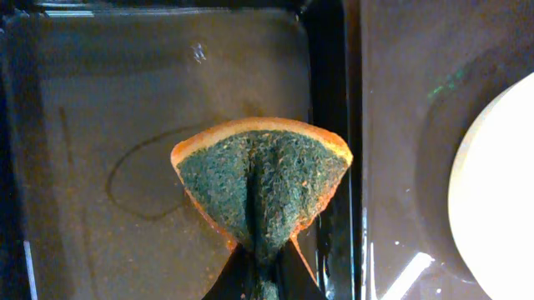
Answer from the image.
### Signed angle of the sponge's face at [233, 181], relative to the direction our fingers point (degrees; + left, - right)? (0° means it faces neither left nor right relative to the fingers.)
-1

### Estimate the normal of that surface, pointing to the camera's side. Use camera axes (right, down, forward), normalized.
x=0.01, y=-0.05, z=-1.00

